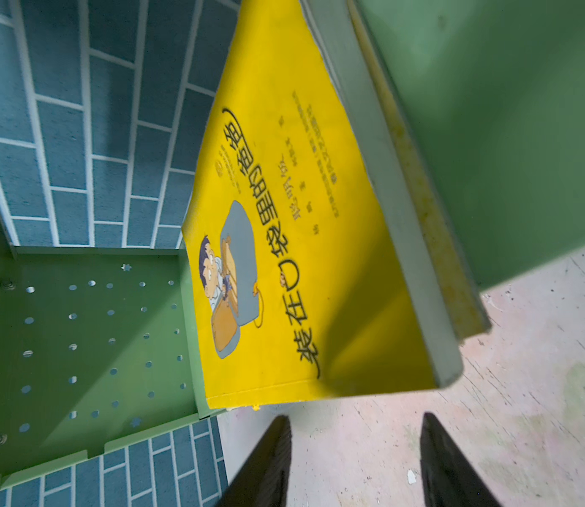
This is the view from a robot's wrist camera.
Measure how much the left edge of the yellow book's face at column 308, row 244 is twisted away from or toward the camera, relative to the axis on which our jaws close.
away from the camera by 48°
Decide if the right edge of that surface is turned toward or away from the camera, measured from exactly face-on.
toward the camera
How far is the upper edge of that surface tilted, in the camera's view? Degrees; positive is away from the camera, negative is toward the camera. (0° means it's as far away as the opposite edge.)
-4
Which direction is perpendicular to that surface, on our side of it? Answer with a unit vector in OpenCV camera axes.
x=-0.86, y=0.06, z=-0.51
